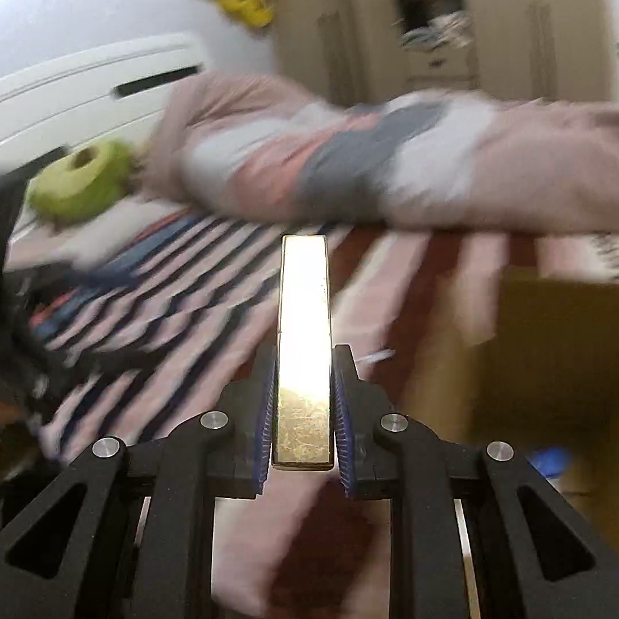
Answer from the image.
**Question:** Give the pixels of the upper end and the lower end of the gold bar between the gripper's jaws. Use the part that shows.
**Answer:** column 306, row 236 and column 301, row 469

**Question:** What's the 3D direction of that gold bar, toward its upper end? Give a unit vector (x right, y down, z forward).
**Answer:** [0.01, -0.84, 0.55]

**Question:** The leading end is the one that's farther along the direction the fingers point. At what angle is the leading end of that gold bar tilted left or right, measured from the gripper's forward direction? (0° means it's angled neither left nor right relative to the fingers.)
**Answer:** 2° right

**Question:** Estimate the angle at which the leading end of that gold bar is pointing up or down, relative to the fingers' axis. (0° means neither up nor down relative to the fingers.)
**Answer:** 35° up

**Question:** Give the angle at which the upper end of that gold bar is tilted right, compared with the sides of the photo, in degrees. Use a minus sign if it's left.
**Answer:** 1

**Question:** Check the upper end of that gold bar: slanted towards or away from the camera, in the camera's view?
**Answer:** away from the camera

